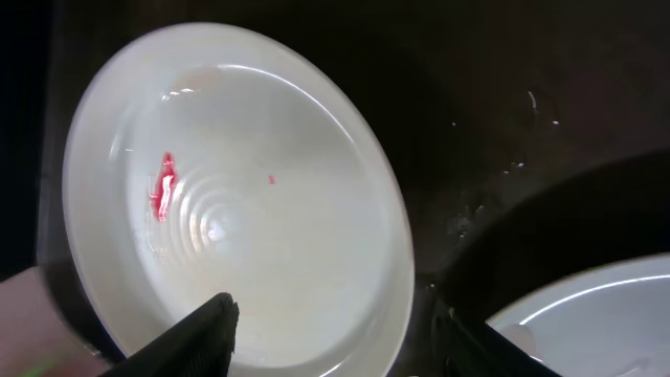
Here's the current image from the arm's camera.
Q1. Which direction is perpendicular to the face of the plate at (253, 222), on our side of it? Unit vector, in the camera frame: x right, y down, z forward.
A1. (-0.34, 0.14, -0.93)

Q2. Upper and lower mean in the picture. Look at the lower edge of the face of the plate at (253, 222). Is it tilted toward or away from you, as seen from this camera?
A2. Away from me

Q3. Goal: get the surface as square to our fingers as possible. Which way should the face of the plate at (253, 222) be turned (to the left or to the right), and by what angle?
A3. Turn it to the right by 21°

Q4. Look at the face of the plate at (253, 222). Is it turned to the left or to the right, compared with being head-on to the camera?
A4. To the left

